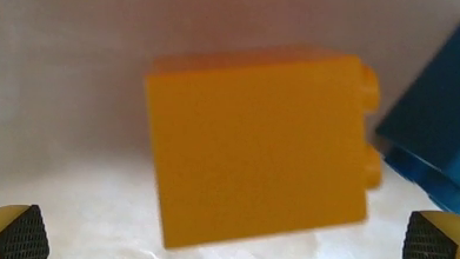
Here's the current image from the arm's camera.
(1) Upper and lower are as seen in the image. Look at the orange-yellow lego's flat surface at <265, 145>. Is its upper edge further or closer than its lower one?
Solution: Closer.
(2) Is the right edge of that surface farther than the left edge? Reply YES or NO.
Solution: YES
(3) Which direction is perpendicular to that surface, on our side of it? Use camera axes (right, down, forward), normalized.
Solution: [0.12, 0.23, -0.97]
